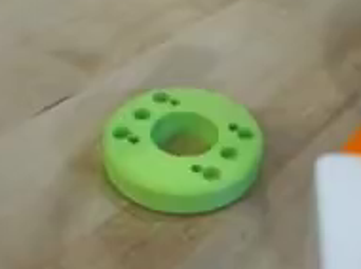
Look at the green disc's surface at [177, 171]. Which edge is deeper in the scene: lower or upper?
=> the upper edge
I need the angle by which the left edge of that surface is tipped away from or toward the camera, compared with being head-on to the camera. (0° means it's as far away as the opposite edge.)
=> 3° toward the camera
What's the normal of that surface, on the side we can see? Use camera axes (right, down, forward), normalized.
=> [0.04, -0.74, -0.67]
